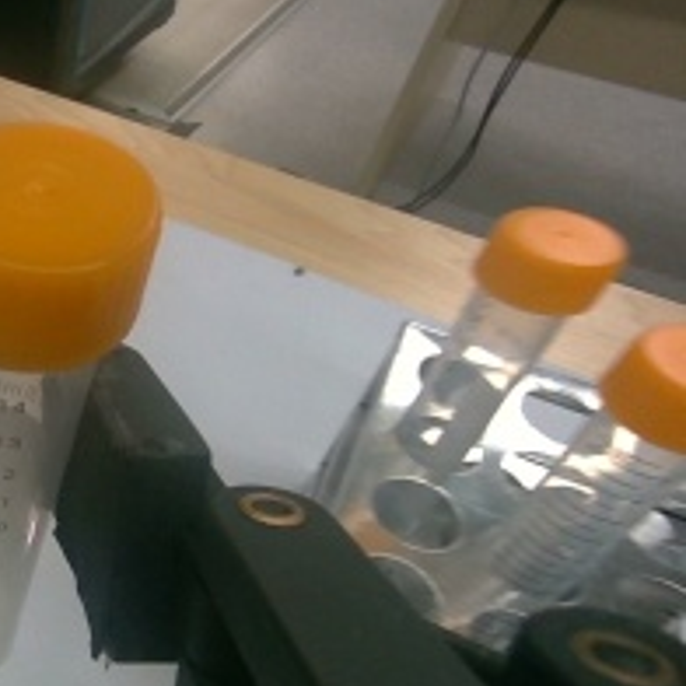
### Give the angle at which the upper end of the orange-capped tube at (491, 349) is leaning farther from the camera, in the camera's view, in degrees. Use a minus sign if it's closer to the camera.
-40

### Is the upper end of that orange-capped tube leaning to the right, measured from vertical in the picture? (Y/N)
Y

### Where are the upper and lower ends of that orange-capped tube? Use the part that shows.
(578, 214) and (415, 469)

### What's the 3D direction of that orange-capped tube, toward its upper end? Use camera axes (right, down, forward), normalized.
[0.25, -0.70, -0.67]

